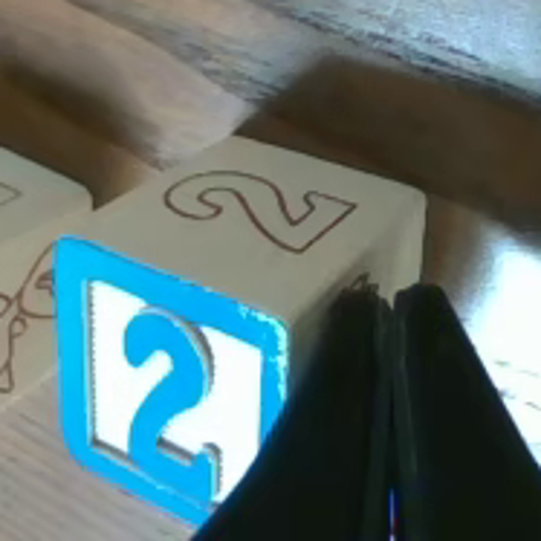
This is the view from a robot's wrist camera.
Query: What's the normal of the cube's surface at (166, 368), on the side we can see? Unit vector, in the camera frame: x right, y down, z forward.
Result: (-0.56, 0.41, -0.72)
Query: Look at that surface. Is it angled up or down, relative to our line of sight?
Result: down
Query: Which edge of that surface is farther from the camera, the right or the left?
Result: the left edge
